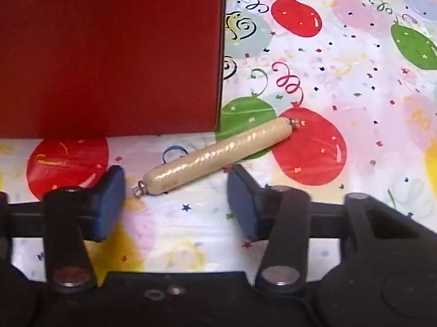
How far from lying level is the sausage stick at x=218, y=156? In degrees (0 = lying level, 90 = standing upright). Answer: 2°
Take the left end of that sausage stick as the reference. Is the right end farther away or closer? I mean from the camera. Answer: Farther away
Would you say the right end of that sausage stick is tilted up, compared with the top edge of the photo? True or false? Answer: True
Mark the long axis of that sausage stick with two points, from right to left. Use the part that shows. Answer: x=302, y=118 and x=133, y=191
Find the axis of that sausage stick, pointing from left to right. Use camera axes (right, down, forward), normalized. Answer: x=0.87, y=-0.38, z=0.32
